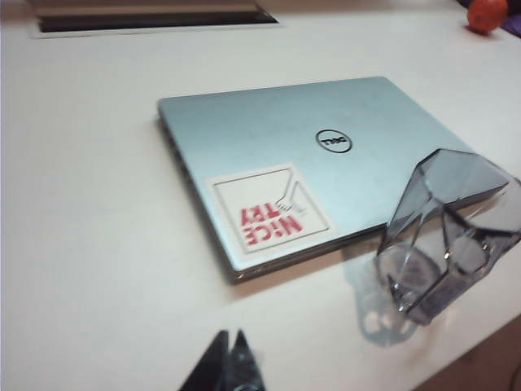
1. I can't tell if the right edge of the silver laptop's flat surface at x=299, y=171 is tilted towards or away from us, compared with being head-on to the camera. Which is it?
Away
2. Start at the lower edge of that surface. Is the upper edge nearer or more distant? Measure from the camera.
More distant
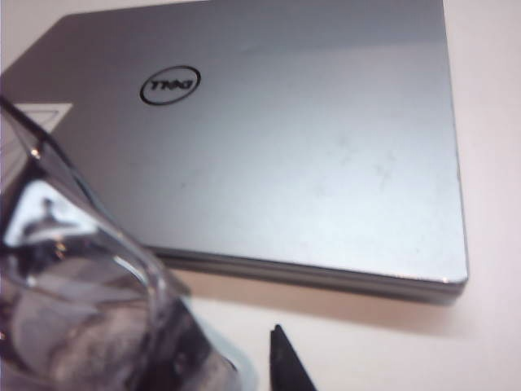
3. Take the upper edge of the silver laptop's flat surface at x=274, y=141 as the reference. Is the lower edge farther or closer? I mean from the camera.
Closer
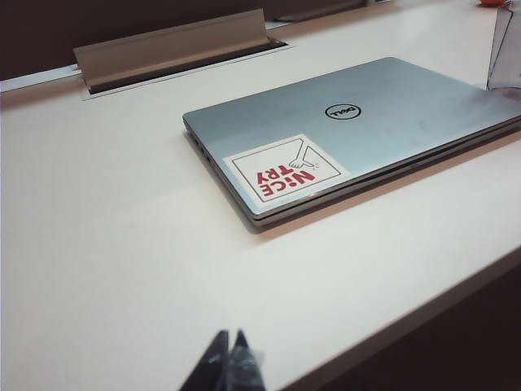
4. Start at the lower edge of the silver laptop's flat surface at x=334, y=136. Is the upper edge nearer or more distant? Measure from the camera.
More distant
